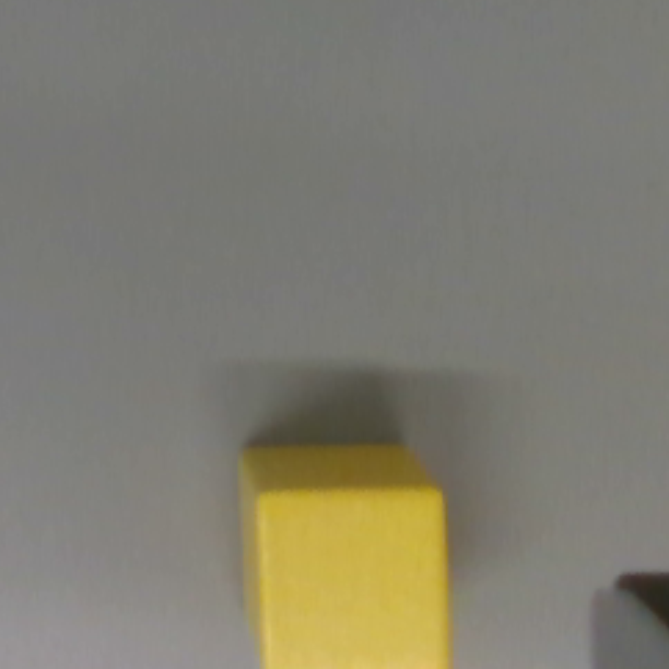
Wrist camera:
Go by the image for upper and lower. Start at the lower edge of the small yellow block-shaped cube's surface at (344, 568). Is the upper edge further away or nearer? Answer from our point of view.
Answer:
nearer
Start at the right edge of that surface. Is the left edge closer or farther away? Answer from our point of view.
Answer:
closer
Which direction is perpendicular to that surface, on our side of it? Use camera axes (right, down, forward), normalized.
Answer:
x=0.17, y=0.20, z=-0.96
